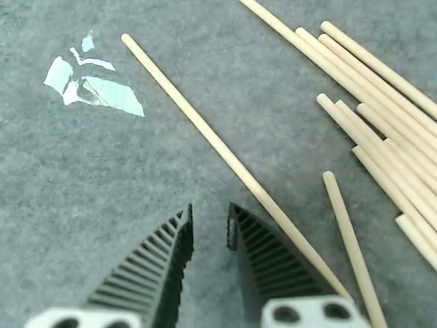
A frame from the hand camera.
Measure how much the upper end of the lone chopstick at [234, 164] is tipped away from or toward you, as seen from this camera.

18° away

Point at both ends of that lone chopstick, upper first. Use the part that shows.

[123, 34] and [350, 299]

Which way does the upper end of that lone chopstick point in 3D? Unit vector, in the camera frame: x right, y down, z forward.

x=-0.62, y=-0.74, z=0.28

